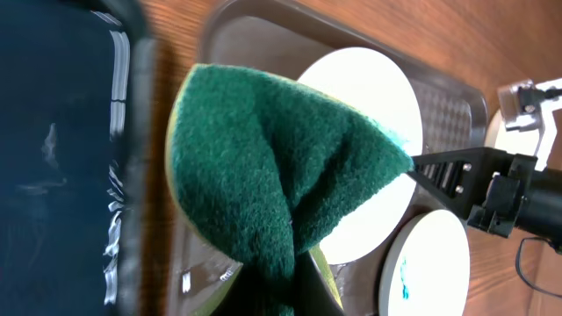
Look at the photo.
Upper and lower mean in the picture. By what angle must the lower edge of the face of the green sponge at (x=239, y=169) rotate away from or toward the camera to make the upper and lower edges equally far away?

turn it 7 degrees away from the camera

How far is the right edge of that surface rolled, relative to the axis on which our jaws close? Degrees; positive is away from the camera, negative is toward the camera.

5

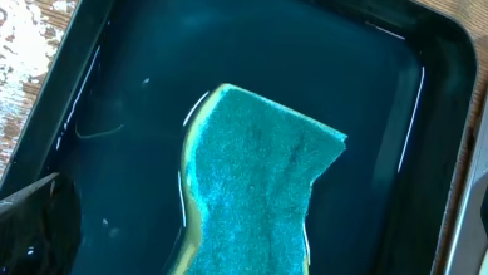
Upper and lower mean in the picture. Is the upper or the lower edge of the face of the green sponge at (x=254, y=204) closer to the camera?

the upper edge

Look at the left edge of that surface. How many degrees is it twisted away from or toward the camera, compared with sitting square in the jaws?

20 degrees toward the camera

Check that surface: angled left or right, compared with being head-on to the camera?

right

